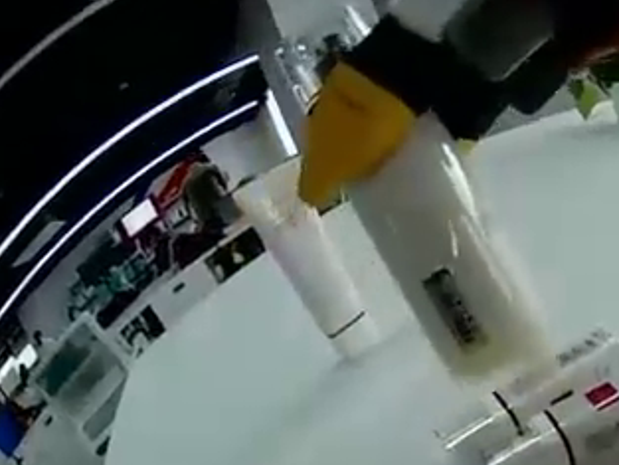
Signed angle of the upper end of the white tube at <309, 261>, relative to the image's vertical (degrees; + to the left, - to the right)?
31
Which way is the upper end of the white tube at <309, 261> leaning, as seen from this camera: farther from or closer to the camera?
closer
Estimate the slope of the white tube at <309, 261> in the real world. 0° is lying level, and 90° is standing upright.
87°
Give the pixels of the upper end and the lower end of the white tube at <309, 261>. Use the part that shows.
<259, 175> and <363, 347>
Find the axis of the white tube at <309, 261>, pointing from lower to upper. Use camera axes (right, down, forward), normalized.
(-0.51, -0.85, -0.15)
